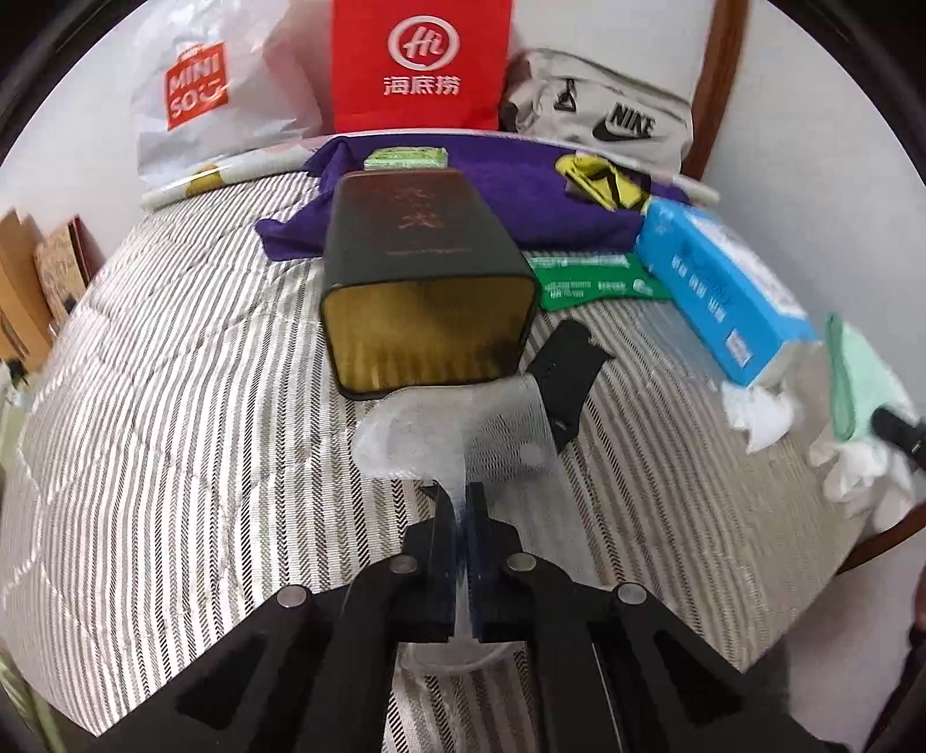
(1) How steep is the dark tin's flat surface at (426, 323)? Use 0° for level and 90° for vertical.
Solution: 89 degrees
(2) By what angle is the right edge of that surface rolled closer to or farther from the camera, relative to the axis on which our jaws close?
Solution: Farther from the camera by 12 degrees
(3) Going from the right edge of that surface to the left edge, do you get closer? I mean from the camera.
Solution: Yes
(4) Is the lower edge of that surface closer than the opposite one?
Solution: No
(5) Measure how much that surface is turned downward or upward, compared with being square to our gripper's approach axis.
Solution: Downward by 40 degrees
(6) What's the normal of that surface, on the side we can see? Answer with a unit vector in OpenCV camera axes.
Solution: x=0.22, y=0.77, z=-0.60
